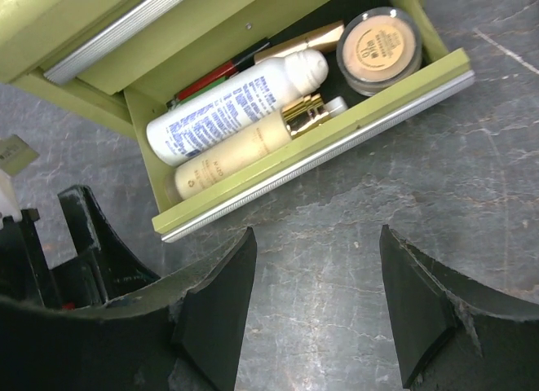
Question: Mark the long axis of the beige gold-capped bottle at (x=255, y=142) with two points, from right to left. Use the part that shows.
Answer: (x=341, y=94) and (x=166, y=192)

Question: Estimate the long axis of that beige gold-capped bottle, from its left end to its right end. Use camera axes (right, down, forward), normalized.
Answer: x=0.85, y=-0.46, z=-0.27

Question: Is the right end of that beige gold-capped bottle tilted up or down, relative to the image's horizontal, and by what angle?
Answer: 29 degrees up

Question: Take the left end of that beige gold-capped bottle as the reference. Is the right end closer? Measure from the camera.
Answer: Yes

